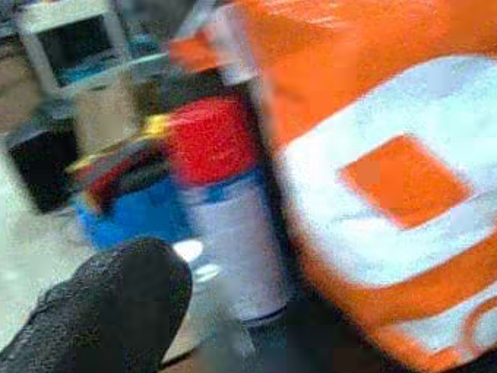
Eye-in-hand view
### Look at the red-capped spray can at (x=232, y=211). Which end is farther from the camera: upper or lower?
lower

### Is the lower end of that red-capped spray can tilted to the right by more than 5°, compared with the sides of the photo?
yes

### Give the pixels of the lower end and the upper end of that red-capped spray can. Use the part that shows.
(x=265, y=319) and (x=198, y=100)

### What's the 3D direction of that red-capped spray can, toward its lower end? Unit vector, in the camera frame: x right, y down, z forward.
x=0.25, y=0.89, z=0.38

